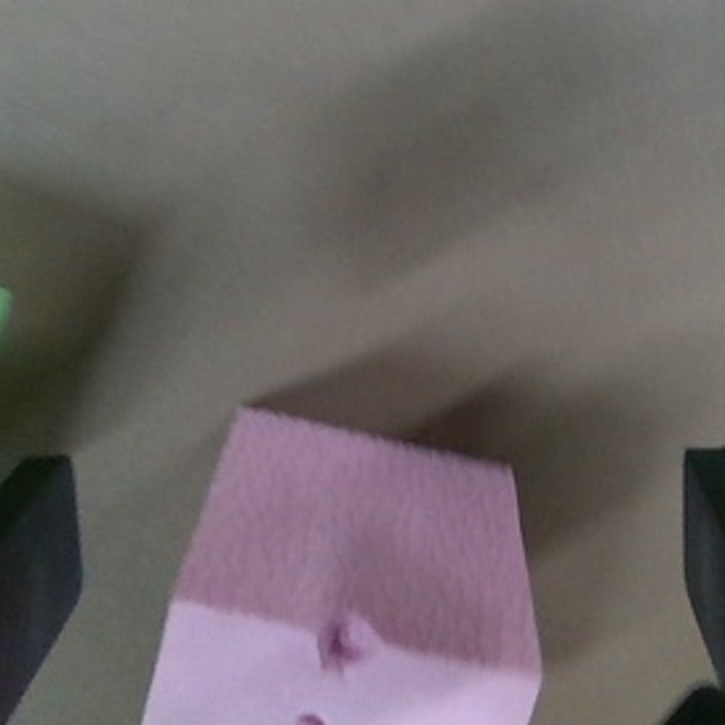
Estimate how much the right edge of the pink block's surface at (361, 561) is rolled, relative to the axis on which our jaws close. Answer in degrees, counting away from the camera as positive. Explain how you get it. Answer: Normal (right, down, forward): (0.22, -0.84, -0.49)
Line between the fingertips: (1.00, 0.00, -0.08)
Result: 15
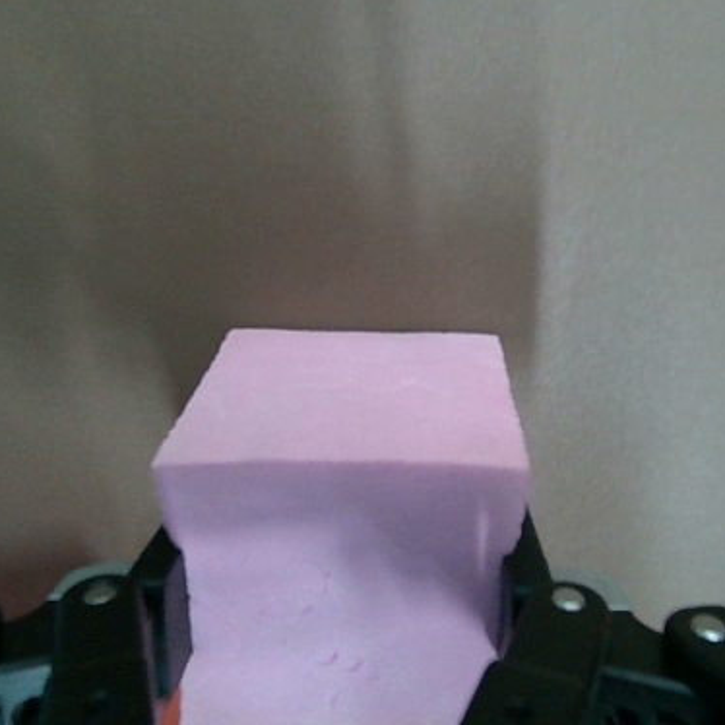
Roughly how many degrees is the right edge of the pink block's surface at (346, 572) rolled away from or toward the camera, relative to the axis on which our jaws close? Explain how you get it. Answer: Normal (right, down, forward): (-0.02, 0.38, -0.92)
Line between the fingertips: (1.00, -0.02, -0.06)
Result: away from the camera by 1 degree
